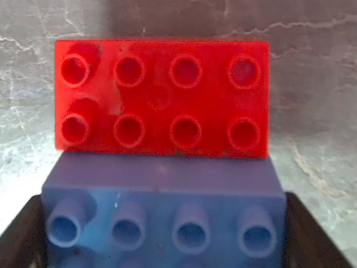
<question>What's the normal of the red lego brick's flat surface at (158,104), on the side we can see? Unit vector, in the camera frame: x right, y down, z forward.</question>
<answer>(-0.07, 0.34, -0.94)</answer>
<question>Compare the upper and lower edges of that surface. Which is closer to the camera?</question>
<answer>The upper edge</answer>
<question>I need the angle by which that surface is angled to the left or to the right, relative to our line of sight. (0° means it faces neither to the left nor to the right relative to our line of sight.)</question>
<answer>8° to the left</answer>
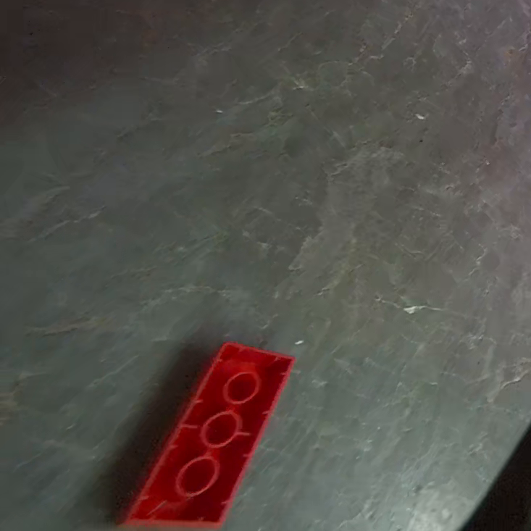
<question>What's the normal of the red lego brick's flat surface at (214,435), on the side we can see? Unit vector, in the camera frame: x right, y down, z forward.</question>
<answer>(0.18, -0.34, -0.92)</answer>
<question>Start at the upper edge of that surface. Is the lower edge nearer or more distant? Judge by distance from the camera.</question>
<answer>Nearer</answer>
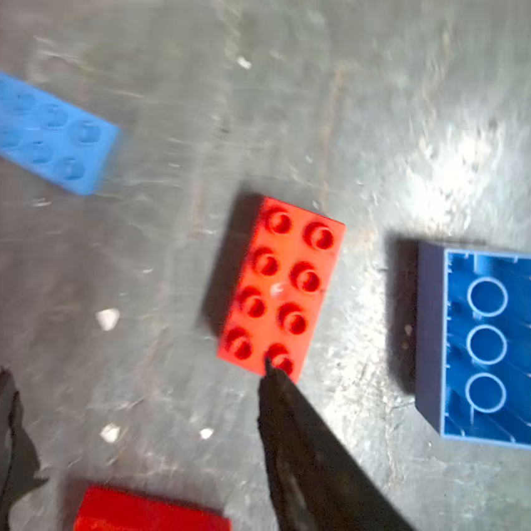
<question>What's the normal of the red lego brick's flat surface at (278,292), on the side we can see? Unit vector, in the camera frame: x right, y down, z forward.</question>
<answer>(0.11, 0.17, -0.98)</answer>
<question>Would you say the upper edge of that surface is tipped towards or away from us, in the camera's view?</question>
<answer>Towards us</answer>
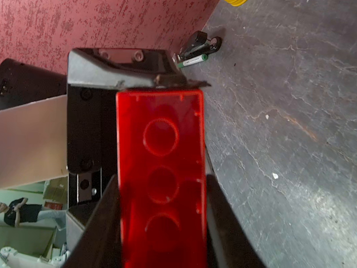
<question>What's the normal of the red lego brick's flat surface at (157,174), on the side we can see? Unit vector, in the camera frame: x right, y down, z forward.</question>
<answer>(0.04, 0.23, -0.97)</answer>
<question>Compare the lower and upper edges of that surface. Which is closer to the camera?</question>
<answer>The upper edge</answer>
